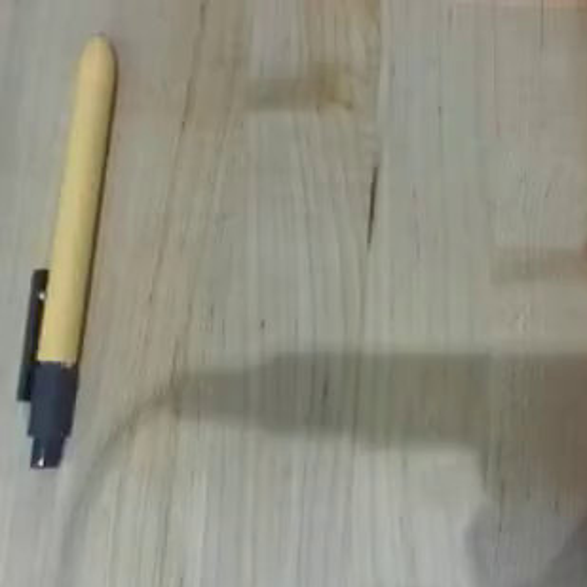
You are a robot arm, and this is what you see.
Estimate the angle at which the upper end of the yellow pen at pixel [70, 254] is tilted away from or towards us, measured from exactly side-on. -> 13 degrees away
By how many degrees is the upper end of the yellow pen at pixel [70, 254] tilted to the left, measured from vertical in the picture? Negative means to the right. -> -9
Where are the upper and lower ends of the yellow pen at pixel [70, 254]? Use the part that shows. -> [105, 39] and [34, 468]
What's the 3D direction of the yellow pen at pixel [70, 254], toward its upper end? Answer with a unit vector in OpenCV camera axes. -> x=0.11, y=-0.97, z=0.21
